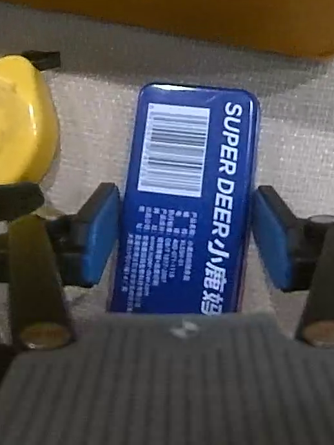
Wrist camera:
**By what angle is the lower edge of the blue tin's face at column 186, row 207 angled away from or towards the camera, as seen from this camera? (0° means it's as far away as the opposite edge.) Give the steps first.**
Normal (right, down, forward): x=-0.13, y=-0.03, z=-0.99
Result: Towards the camera by 3°.

